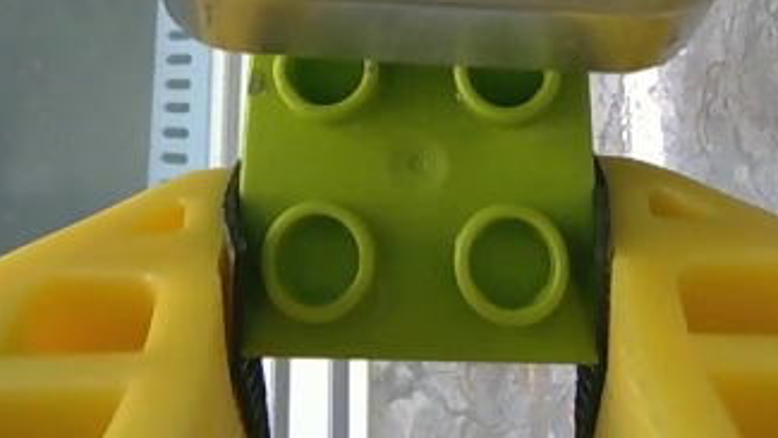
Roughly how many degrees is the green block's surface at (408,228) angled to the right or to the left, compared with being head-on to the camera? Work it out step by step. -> Normal (right, down, forward): x=-0.11, y=0.04, z=-0.99
Result: to the left by 5 deg
